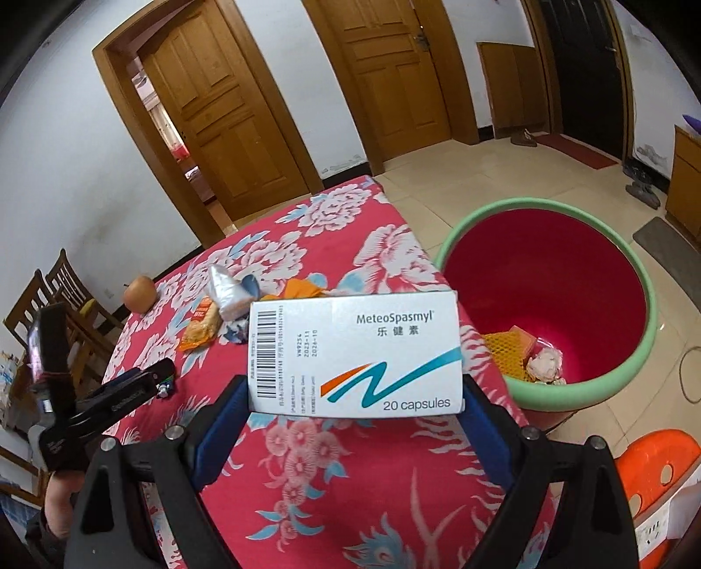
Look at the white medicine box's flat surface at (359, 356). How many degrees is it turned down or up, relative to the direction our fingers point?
30° up

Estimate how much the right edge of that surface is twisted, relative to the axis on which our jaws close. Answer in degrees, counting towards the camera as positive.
8

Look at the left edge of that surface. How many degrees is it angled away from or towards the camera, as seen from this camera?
6° away from the camera

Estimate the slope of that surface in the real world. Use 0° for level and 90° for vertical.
30°

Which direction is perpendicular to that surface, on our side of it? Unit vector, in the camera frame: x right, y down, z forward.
(-0.14, -0.32, -0.94)

